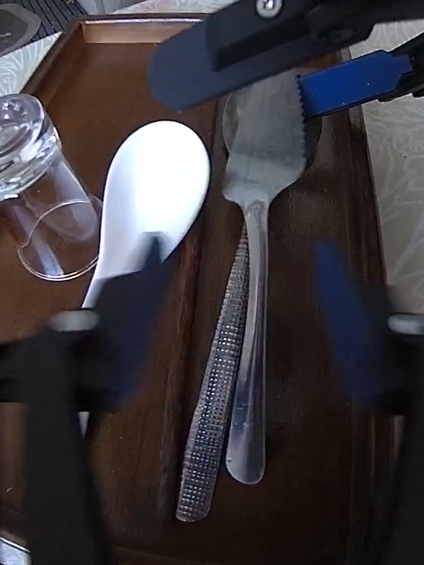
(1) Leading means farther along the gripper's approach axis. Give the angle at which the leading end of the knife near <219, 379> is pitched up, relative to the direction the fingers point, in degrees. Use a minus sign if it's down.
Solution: 36
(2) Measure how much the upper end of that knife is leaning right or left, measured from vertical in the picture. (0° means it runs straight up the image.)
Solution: 12 deg right
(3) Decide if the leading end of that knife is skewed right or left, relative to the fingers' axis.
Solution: right
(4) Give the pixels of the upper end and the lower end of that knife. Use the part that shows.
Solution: <248, 231> and <188, 523>
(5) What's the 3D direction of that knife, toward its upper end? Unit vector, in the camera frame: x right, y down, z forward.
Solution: (0.20, -0.93, 0.31)
